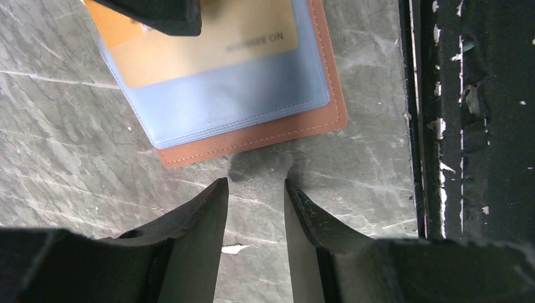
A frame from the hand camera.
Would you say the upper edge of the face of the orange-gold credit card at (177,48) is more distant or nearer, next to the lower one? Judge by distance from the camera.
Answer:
Nearer.
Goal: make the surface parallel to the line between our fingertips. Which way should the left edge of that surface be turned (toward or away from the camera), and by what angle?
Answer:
Turn it toward the camera by 9 degrees.
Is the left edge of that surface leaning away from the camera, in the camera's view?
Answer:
Yes.
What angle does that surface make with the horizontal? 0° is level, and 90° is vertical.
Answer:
7 degrees.
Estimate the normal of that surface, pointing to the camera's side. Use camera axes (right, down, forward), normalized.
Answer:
x=-0.16, y=0.51, z=-0.85
